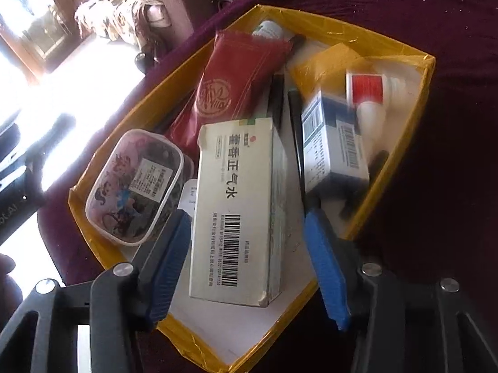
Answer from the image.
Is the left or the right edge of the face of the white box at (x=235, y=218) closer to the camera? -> Right
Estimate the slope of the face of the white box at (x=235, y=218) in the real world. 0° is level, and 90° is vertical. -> 10 degrees
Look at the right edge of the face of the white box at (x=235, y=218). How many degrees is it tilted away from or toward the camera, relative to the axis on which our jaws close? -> Toward by 12 degrees
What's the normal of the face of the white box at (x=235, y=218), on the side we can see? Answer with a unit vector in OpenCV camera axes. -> x=-0.21, y=-0.24, z=-0.95
